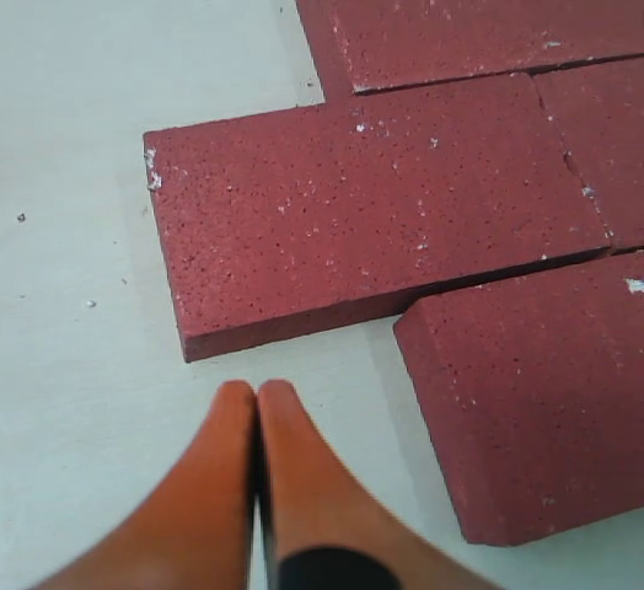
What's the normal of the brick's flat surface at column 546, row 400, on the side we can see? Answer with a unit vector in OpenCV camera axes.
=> [0.17, -0.34, -0.93]
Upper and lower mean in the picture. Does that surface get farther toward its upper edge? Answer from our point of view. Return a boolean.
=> True
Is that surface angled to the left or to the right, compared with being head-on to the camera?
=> Right.
